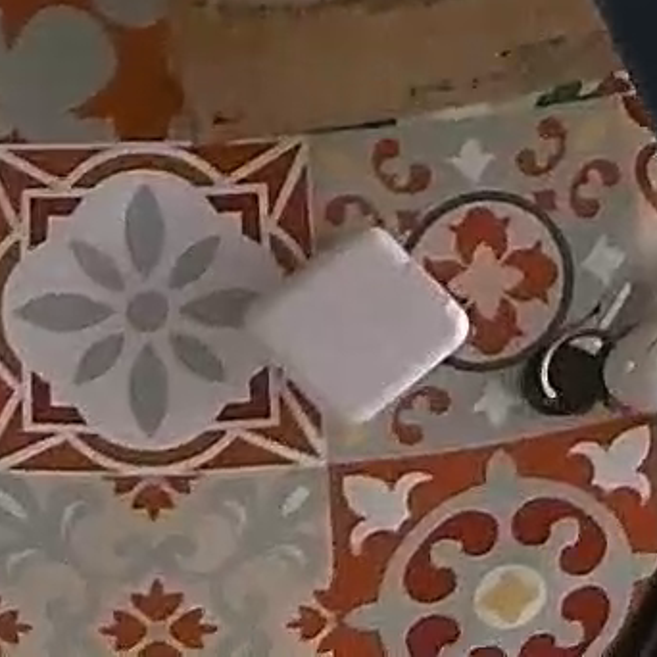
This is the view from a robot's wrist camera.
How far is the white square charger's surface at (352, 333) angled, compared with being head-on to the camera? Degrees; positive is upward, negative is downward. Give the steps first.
Normal (right, down, forward): x=0.07, y=0.04, z=-1.00
Result: -3
